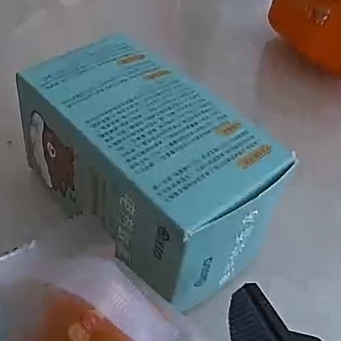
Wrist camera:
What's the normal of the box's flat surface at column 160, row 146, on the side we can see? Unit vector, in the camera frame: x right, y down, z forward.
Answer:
x=0.11, y=-0.68, z=-0.73
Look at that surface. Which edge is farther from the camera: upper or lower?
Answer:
the upper edge
